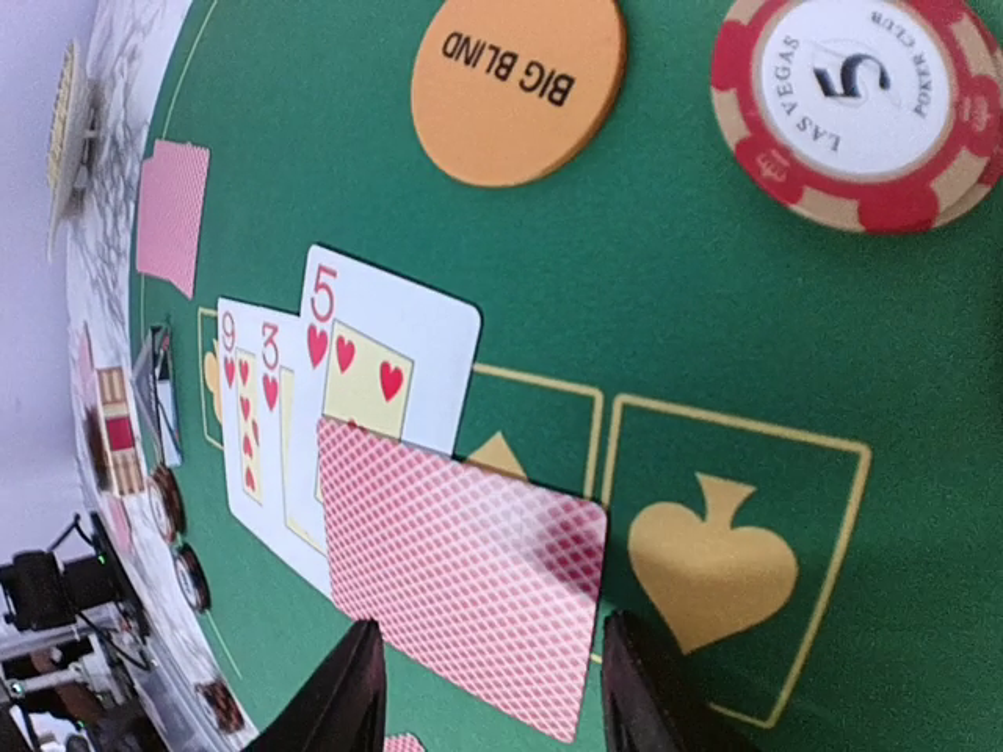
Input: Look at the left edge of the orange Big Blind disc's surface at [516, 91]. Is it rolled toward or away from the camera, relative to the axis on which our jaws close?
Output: Away from the camera
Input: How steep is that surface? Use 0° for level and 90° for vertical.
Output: 1 degree
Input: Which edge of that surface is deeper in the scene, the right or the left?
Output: The left edge
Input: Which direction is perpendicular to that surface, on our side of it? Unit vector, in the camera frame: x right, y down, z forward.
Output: (-0.61, 0.14, -0.78)
